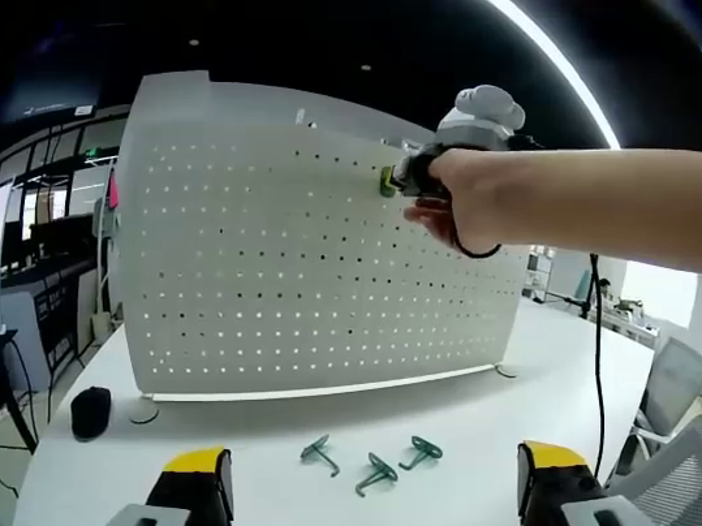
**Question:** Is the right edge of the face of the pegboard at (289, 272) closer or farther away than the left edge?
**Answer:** farther away

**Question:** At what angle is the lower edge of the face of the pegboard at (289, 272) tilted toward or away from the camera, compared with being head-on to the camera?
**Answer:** away by 10°

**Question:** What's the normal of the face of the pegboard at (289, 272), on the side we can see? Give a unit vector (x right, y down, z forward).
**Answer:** [0.36, 0.14, -0.92]

